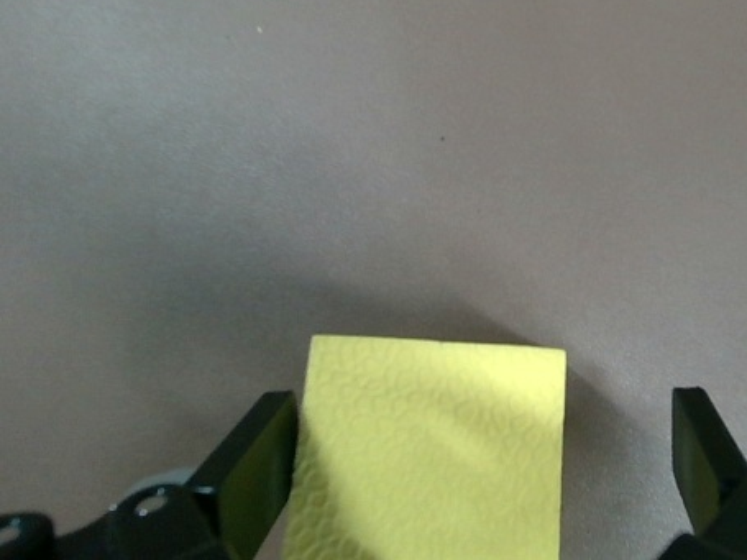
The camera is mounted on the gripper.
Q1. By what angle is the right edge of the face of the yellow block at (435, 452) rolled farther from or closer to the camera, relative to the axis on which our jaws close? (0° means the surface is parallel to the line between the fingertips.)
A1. farther from the camera by 2°

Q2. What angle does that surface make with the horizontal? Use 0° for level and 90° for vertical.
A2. 4°

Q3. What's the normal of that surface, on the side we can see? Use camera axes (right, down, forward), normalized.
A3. (-0.19, -0.20, -0.96)

